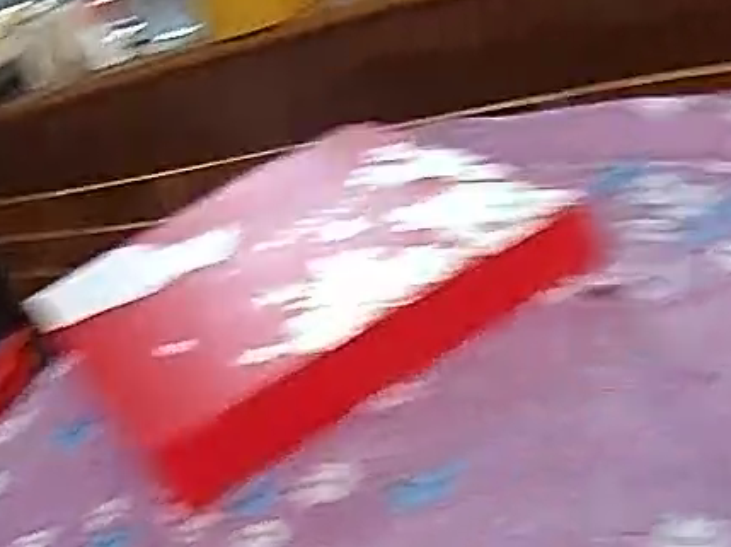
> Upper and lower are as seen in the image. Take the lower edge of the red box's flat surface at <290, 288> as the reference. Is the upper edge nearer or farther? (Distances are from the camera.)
farther
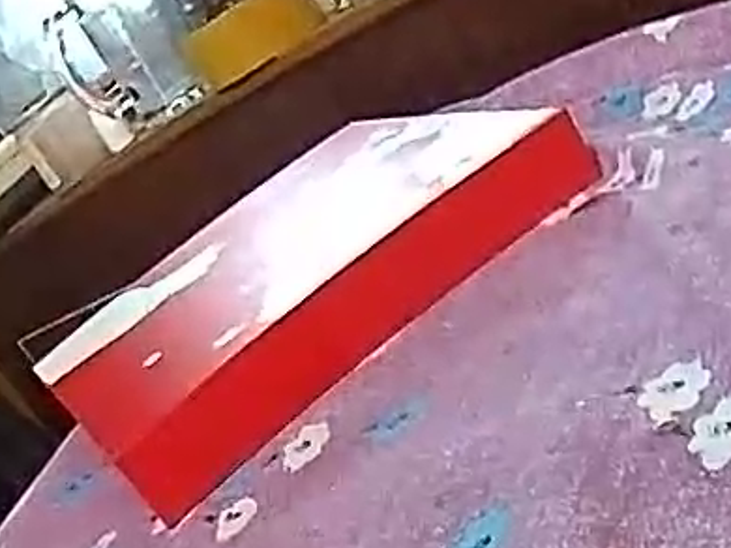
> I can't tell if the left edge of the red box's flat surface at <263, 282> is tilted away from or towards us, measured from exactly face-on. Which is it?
away from us
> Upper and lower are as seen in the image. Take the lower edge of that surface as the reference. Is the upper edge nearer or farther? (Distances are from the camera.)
farther
